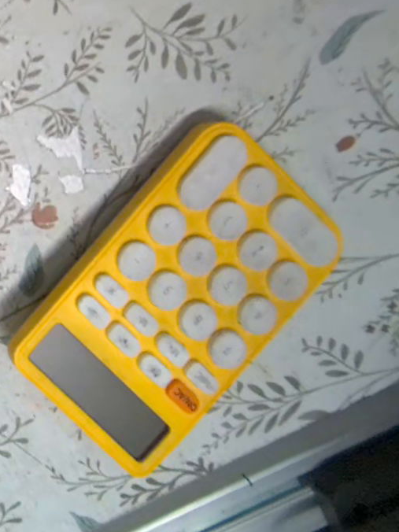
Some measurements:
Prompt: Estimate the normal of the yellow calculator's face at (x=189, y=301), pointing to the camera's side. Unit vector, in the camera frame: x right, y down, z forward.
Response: x=0.64, y=0.31, z=-0.70

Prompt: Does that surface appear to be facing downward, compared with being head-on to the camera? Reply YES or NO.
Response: YES

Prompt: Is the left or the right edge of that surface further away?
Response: Right

